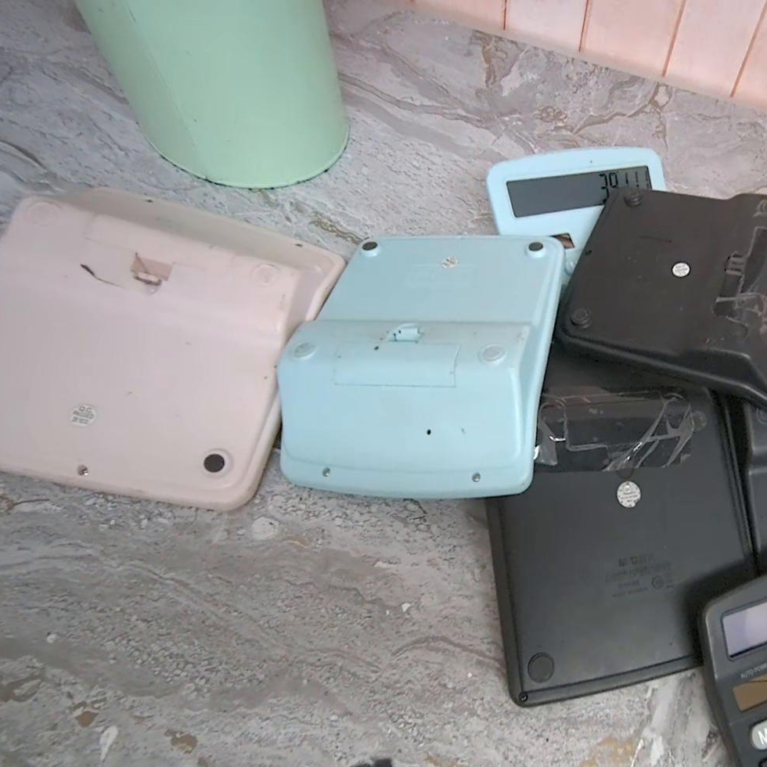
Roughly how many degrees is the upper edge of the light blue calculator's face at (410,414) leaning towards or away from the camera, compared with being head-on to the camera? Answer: 4 degrees towards
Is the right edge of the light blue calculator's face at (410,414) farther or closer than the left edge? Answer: Closer
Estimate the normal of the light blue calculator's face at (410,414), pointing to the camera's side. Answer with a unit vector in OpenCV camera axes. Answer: [-0.49, 0.02, -0.87]
